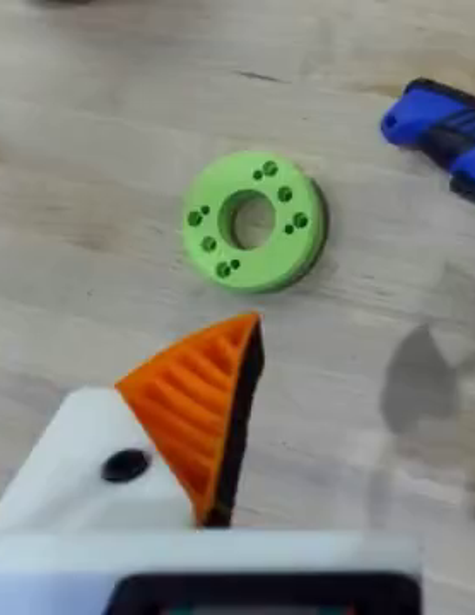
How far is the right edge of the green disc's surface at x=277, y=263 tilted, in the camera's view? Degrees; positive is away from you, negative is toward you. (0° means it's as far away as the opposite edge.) -22
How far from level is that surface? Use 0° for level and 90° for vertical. 1°.
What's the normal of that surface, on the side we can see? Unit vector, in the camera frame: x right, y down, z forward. x=-0.42, y=-0.06, z=-0.90
